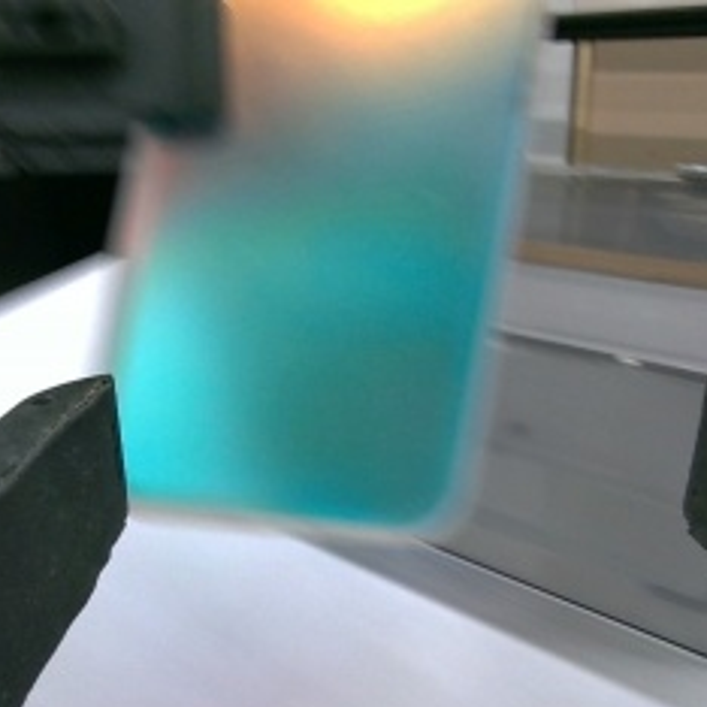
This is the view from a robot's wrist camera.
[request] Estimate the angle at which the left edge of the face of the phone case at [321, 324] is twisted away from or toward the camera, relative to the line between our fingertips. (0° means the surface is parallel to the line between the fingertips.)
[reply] 2 degrees away from the camera
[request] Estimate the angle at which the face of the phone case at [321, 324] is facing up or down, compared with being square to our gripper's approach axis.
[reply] 15 degrees up
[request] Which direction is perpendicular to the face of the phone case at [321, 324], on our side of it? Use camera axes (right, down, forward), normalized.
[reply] x=-0.03, y=0.02, z=-1.00
